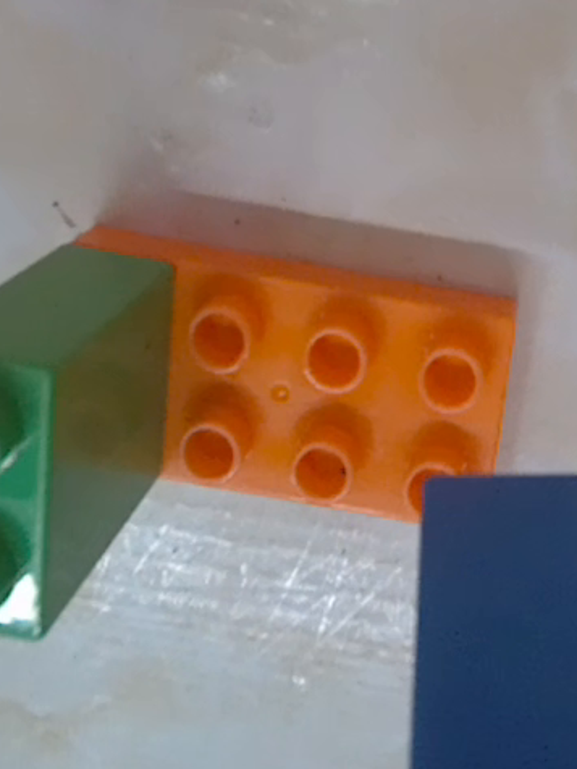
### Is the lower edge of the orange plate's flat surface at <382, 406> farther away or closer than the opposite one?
Farther away.

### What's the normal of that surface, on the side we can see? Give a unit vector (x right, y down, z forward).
[-0.19, 0.29, -0.94]

